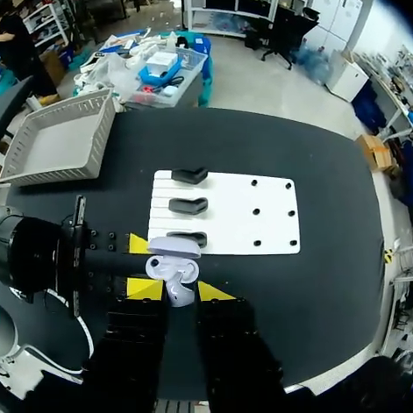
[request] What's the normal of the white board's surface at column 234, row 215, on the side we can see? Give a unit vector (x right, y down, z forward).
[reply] [0.08, -0.28, -0.96]
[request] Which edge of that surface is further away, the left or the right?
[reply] Right.
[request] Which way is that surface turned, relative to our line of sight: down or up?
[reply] Up.
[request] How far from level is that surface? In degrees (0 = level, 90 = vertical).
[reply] 1°.
